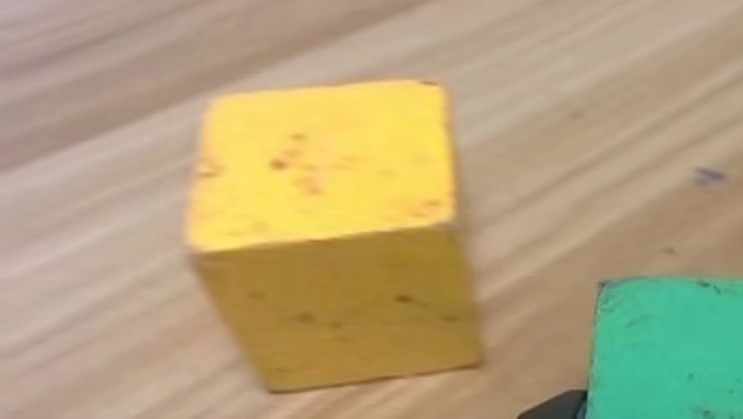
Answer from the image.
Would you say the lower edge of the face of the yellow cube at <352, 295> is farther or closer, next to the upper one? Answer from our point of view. farther
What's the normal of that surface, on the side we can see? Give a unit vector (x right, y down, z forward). [0.00, 0.67, -0.74]
